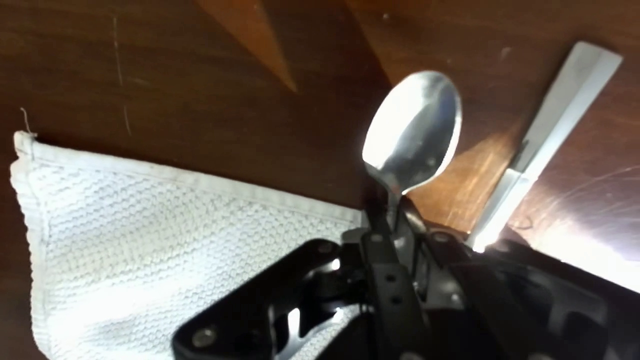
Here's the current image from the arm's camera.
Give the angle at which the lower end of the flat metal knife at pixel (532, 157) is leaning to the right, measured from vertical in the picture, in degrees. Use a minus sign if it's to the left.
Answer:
-32
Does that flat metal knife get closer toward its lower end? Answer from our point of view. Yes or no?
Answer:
no
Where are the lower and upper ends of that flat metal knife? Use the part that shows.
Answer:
(474, 249) and (601, 46)
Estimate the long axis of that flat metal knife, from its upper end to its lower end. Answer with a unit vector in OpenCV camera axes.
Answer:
(-0.21, 0.81, 0.54)
